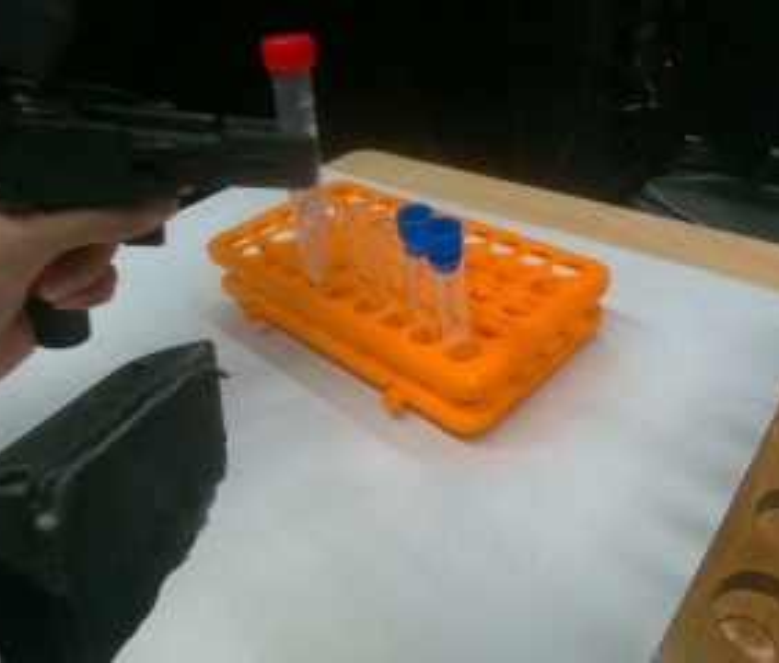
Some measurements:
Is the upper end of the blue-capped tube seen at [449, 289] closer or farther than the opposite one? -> closer
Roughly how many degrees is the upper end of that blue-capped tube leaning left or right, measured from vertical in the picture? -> left by 7°
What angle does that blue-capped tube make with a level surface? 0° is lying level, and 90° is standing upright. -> 82°
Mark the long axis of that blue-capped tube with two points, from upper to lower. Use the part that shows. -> [440, 216] and [459, 360]
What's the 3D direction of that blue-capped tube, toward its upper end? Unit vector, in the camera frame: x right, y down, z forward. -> (-0.17, -0.71, -0.69)
